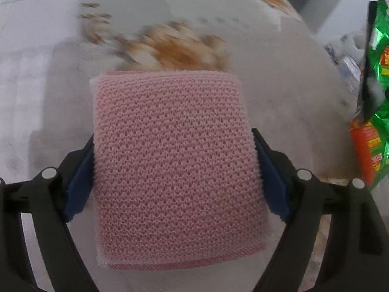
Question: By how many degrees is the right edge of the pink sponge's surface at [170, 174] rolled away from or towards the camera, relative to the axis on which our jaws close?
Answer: away from the camera by 4°

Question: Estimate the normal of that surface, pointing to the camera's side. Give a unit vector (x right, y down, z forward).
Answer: [0.17, -0.11, -0.98]

